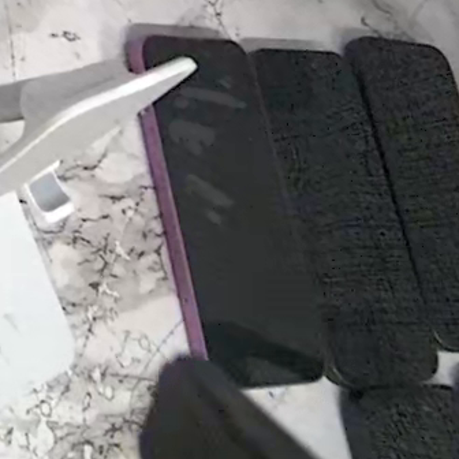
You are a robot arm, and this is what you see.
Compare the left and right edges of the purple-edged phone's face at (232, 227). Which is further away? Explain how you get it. Normal (right, down, forward): [0.73, -0.14, -0.67]
Result: right
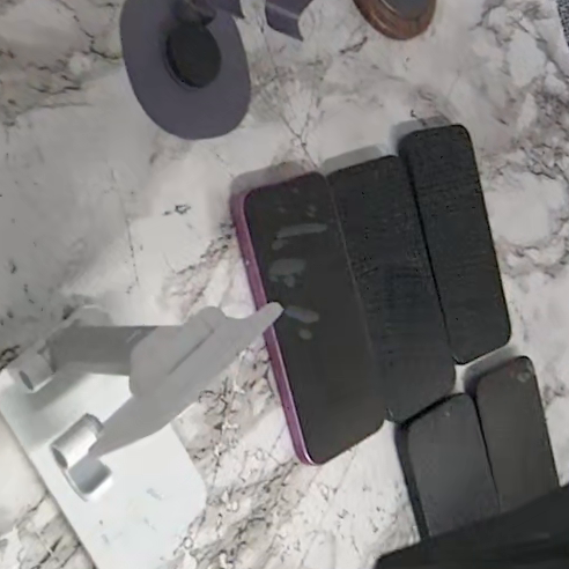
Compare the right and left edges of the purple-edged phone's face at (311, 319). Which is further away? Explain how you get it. Normal (right, down, forward): [0.68, -0.11, -0.72]
Result: right
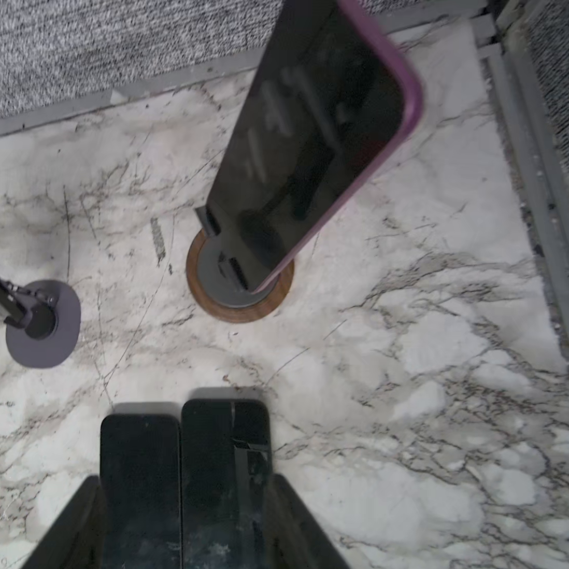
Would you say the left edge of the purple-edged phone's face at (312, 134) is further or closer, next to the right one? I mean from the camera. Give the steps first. Normal (right, down, forward): [-0.76, 0.32, -0.57]
Result: further
